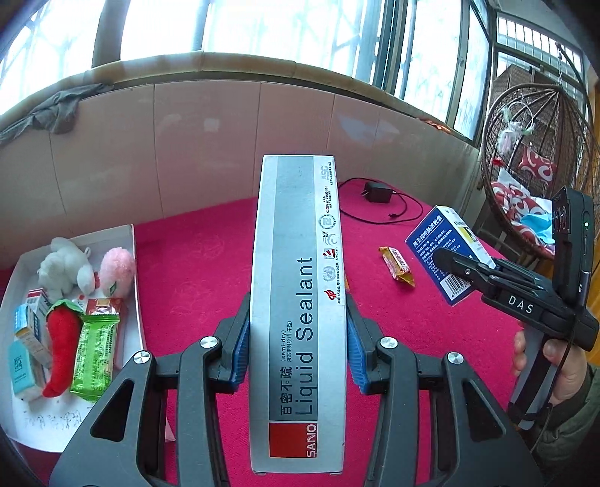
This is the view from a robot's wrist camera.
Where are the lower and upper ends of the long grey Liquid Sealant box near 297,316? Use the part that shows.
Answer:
296,474 and 297,155
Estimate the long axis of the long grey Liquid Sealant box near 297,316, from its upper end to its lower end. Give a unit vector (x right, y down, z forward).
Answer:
x=0.00, y=0.92, z=-0.39
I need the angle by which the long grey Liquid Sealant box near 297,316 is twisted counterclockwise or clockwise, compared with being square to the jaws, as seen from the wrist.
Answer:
0°
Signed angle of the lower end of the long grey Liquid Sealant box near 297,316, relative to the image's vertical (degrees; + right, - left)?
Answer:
0
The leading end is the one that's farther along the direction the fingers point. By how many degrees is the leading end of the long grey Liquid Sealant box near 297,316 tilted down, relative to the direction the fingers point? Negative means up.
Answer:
-52
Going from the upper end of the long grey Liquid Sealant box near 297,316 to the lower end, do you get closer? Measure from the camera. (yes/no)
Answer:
yes
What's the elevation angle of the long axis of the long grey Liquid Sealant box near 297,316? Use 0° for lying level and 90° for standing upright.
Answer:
30°
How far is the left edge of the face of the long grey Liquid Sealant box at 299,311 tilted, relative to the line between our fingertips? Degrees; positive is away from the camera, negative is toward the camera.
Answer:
3
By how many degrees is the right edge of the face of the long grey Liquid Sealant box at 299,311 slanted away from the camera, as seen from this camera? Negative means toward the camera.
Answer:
-2
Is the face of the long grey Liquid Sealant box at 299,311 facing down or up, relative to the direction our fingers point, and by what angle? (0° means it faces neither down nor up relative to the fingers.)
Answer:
38° up
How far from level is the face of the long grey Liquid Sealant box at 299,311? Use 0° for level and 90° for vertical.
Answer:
31°
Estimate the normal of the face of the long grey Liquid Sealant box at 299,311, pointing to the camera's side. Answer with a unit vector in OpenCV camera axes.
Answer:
x=-0.03, y=-0.39, z=-0.92
